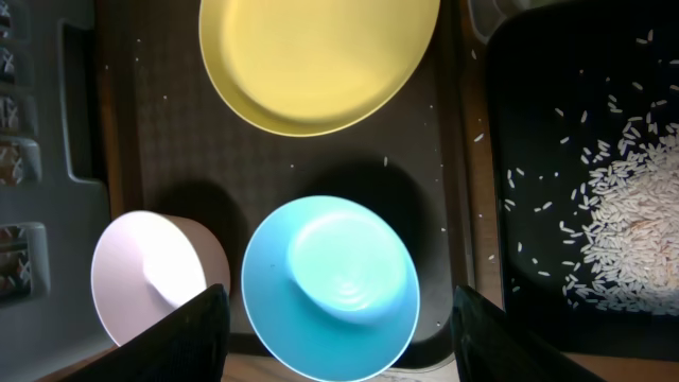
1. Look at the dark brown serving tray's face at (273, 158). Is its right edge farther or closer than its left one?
closer
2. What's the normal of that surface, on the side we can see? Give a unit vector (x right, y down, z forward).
(-0.31, 0.03, -0.95)
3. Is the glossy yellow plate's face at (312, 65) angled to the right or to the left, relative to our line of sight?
to the left
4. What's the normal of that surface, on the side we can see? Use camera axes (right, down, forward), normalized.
(-0.30, 0.03, -0.95)
